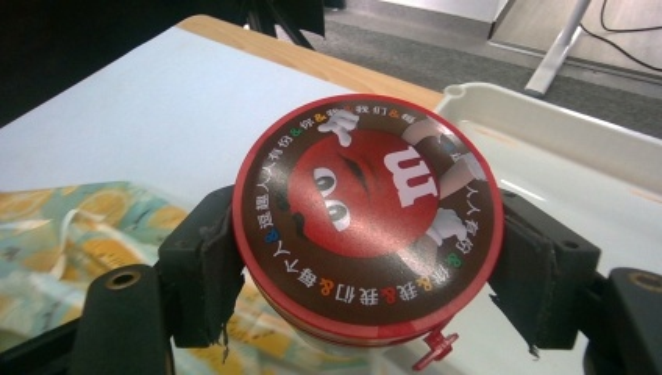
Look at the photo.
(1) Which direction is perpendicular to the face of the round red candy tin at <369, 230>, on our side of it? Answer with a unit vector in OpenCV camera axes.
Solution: x=-0.01, y=-0.44, z=-0.90
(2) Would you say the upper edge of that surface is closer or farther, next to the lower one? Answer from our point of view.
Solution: Farther.
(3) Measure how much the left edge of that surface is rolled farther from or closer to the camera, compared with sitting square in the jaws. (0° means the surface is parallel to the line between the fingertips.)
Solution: Farther by 1 degree.
